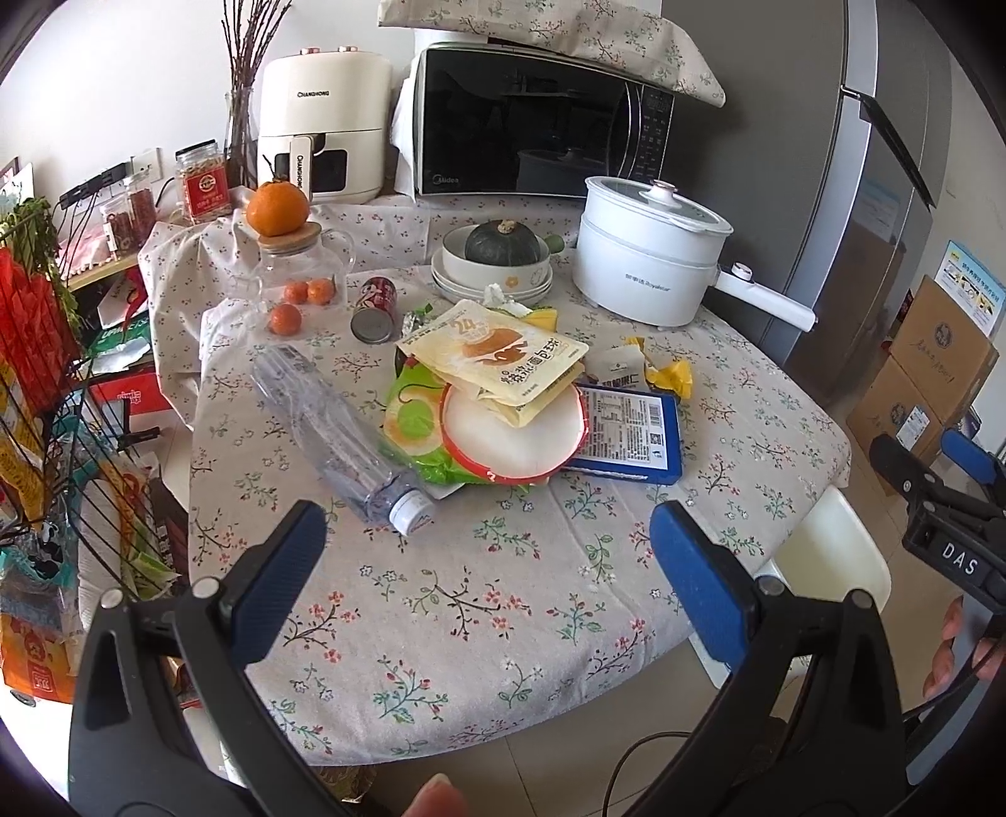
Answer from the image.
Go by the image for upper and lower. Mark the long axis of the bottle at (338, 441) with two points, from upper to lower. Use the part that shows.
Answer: (263, 346) and (420, 530)
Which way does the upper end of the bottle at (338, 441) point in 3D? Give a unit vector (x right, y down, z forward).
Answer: x=-0.74, y=-0.56, z=0.37
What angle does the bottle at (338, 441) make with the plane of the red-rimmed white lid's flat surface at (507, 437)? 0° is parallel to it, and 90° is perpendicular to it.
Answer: 1°
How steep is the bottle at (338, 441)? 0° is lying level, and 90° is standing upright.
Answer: 3°
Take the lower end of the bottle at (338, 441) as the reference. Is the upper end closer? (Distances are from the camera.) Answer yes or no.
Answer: No
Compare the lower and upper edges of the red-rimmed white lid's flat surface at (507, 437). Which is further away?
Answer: The upper edge
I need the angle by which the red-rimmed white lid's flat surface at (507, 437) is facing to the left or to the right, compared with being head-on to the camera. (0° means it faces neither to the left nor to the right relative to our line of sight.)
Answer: To the right by 3°
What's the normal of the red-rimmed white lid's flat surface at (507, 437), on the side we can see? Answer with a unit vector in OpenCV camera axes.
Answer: x=0.04, y=-0.56, z=-0.83
